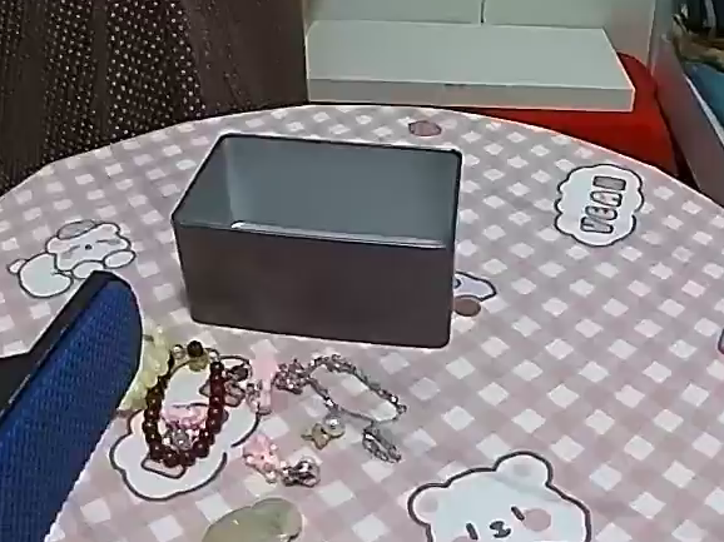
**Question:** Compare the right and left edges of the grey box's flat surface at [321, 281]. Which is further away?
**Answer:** left

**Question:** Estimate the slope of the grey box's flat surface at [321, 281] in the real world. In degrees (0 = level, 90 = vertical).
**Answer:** 89 deg

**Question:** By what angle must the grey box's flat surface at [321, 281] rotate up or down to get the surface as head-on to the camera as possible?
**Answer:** turn it 40 deg up

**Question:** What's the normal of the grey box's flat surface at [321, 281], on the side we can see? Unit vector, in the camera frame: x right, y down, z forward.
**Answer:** x=-0.18, y=0.61, z=-0.77

